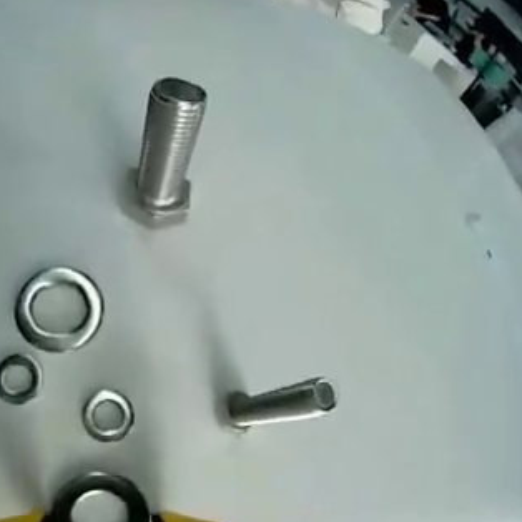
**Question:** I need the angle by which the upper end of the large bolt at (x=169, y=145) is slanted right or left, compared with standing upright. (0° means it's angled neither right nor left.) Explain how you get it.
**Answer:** Ends: upper (x=183, y=79); lower (x=154, y=213)
Axis, lower to upper (right, down, forward): (0.42, -0.52, -0.74)
Up: (0.42, -0.47, -0.78)
Result: 0 degrees.

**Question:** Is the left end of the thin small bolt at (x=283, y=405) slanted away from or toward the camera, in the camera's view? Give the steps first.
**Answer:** Ends: left (x=228, y=416); right (x=337, y=394)
Axis, right to left (right, down, forward): (-0.43, 0.47, 0.77)
Result: Away from the camera.

